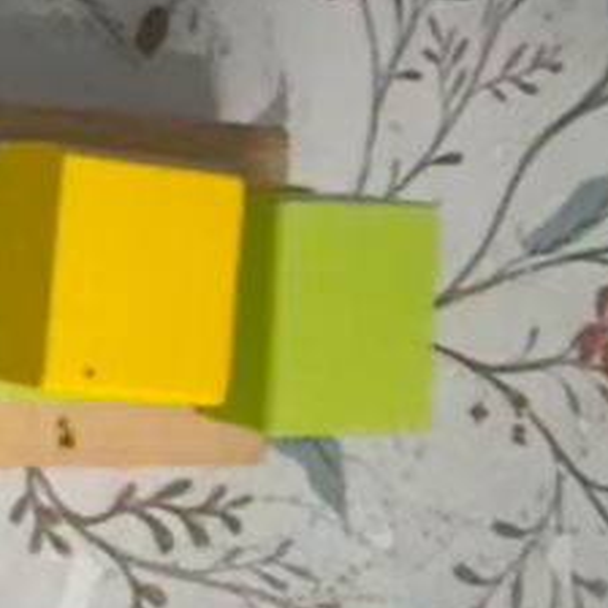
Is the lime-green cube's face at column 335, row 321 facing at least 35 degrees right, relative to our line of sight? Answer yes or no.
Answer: yes
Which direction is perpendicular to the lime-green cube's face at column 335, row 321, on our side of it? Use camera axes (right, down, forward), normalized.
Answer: [0.73, 0.11, -0.68]
